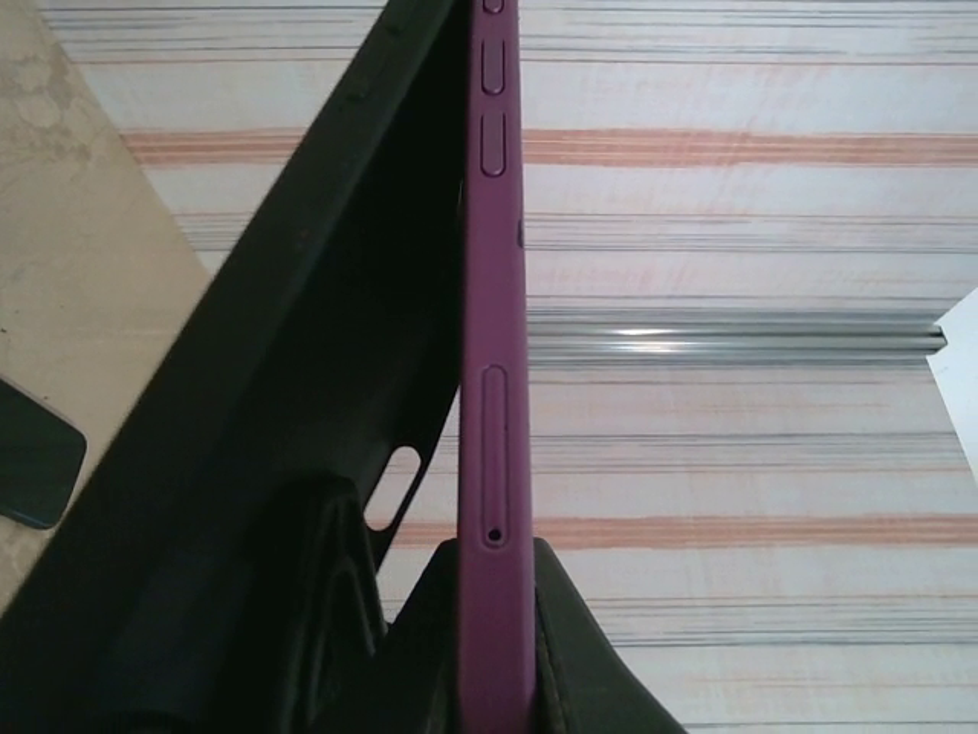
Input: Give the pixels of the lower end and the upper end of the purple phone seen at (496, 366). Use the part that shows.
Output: (497, 733) and (495, 0)
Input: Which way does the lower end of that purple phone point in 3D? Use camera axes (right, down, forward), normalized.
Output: [0.00, 0.93, -0.36]
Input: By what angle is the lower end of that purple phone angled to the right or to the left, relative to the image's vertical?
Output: 0 deg.
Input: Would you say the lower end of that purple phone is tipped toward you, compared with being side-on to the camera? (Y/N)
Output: Y
